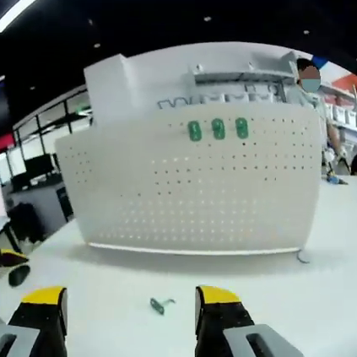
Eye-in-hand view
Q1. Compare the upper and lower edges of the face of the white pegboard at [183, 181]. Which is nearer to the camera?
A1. upper

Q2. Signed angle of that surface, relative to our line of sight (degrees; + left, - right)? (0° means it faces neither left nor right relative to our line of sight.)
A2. 7

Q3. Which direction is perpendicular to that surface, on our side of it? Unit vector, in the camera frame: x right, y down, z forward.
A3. (-0.15, 0.27, -0.95)

